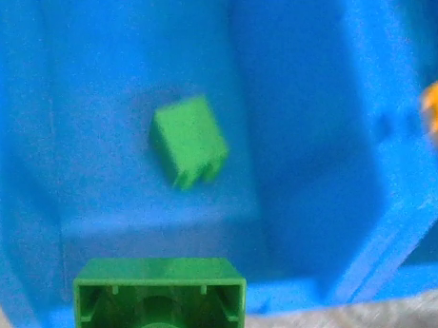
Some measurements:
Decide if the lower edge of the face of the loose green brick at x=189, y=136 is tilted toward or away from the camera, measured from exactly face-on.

toward the camera

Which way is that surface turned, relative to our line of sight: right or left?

right

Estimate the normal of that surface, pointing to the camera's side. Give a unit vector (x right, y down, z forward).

x=0.22, y=-0.35, z=-0.91

